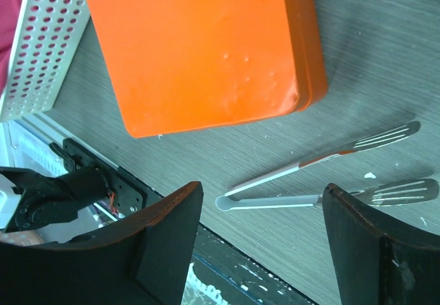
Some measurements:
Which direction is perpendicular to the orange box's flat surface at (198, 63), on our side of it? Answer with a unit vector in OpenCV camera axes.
x=-0.57, y=0.26, z=-0.78
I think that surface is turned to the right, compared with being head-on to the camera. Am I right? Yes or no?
no
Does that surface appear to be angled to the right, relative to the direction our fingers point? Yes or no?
no
